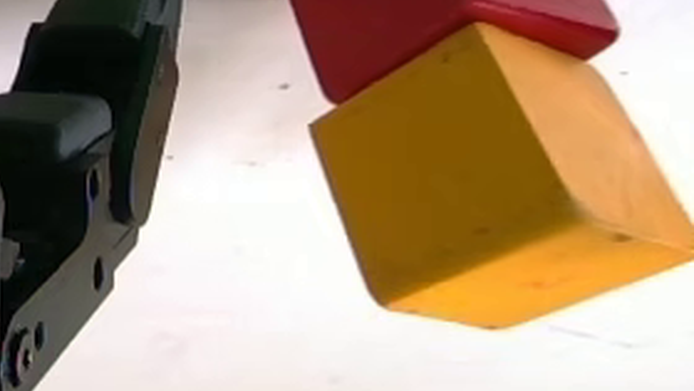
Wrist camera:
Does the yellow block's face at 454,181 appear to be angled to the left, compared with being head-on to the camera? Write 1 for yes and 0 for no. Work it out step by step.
Normal (right, down, forward): (-0.64, -0.07, -0.76)
Result: 1
